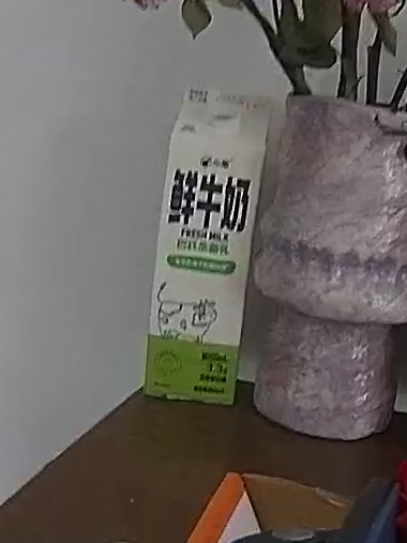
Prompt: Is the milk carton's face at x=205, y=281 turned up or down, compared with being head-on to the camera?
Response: down

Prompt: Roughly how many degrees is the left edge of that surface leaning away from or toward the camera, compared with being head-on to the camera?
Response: 6° away

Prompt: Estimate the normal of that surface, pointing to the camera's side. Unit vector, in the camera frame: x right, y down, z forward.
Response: [-0.10, 0.19, -0.98]

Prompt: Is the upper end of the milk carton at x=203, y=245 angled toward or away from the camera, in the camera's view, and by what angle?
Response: 9° toward

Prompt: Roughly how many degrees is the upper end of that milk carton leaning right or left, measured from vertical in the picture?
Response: 7° right

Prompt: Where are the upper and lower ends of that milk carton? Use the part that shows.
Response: x=225, y=92 and x=188, y=399

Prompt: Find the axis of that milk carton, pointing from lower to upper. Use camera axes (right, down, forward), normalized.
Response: [0.11, -0.98, -0.19]

